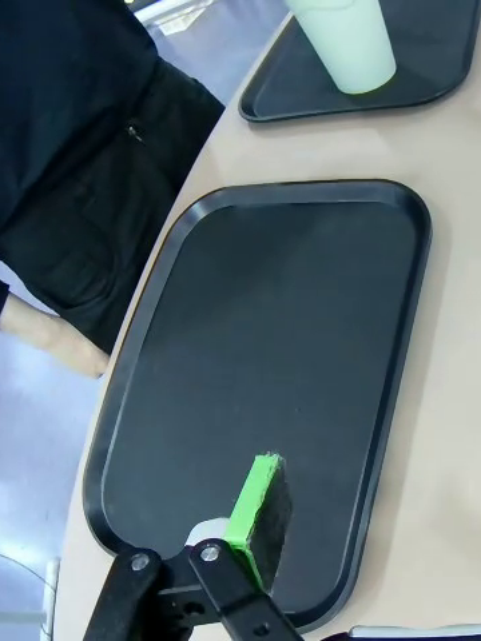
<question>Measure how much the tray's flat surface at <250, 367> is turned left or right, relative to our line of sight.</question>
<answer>left by 34°</answer>
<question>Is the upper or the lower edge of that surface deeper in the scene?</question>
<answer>upper</answer>
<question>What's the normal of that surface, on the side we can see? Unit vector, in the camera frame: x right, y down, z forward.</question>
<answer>(-0.54, -0.41, -0.74)</answer>
